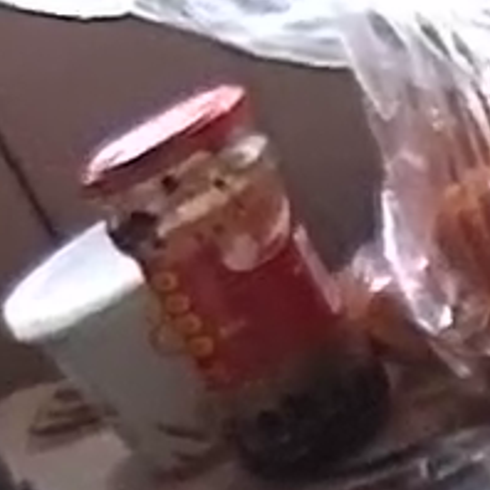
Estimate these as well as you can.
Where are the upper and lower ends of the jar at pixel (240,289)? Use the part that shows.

(149,114) and (336,464)

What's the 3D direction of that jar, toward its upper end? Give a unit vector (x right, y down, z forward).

(-0.47, -0.85, -0.25)

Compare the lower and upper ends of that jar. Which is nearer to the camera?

upper

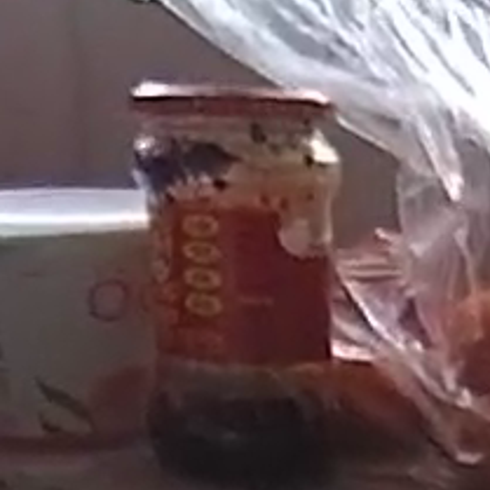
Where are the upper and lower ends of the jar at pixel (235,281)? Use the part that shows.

(236,86) and (229,479)

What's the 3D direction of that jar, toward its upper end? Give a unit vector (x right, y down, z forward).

(0.05, -0.99, -0.12)

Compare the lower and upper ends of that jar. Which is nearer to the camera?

upper

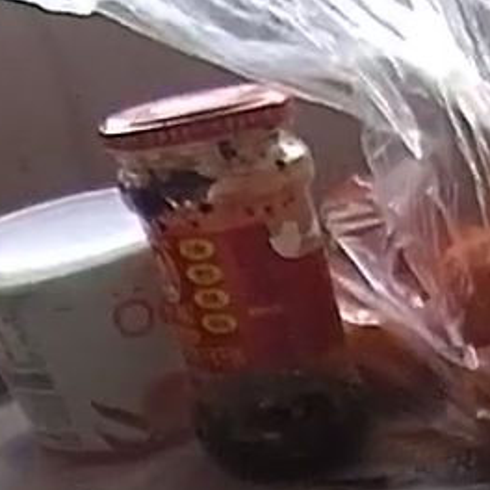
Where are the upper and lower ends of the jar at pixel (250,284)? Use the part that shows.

(195,93) and (294,479)

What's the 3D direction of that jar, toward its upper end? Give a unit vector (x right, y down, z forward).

(-0.20, -0.95, -0.25)

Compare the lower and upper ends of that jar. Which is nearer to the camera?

upper

